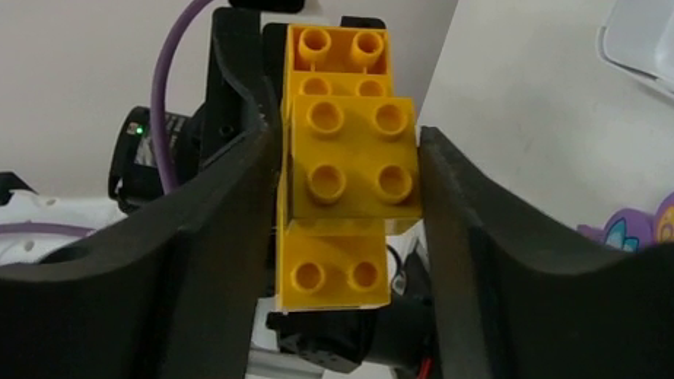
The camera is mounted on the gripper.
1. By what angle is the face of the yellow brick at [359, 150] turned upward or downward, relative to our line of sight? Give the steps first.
Normal (right, down, forward): x=0.03, y=-0.23, z=-0.97
Result: up by 17°
